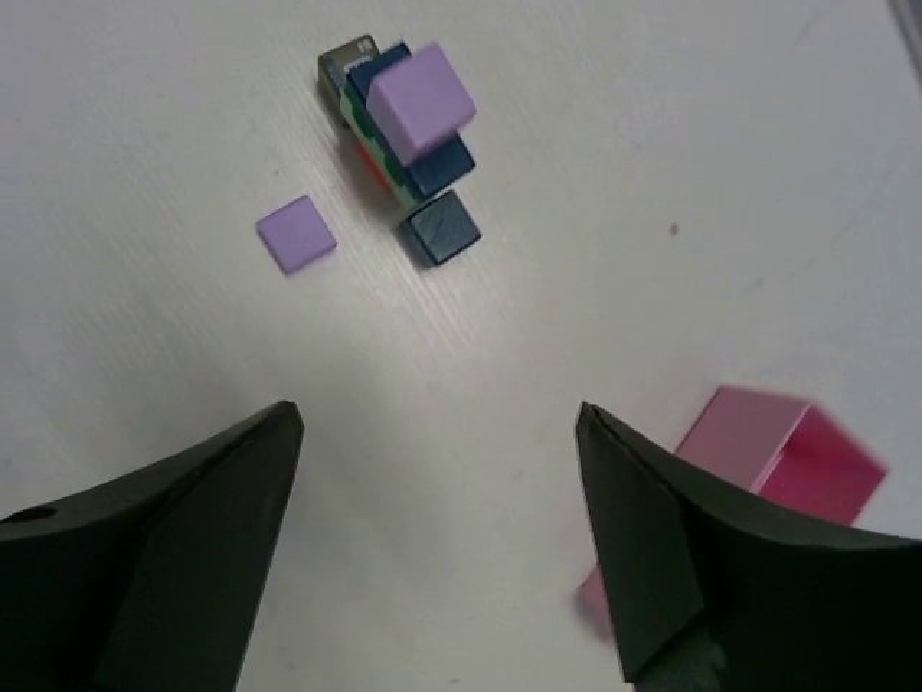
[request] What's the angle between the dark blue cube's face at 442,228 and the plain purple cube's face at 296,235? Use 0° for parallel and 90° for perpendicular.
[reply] 2°.
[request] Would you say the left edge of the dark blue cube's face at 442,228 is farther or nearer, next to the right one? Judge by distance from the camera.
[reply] Nearer.
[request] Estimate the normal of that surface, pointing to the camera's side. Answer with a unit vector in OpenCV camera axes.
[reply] [0.21, 0.09, -0.97]
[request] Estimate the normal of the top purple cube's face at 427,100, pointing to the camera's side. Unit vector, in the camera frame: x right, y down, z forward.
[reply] [0.22, 0.08, -0.97]
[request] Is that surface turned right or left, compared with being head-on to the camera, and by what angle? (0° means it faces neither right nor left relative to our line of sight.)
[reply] Right by 10°.
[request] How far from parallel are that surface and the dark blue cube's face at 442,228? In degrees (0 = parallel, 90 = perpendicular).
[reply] 1°.
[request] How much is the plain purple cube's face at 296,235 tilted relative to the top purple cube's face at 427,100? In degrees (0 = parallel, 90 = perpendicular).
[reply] 1°.
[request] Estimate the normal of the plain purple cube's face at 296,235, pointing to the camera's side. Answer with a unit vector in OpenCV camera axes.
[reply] [0.25, 0.08, -0.97]
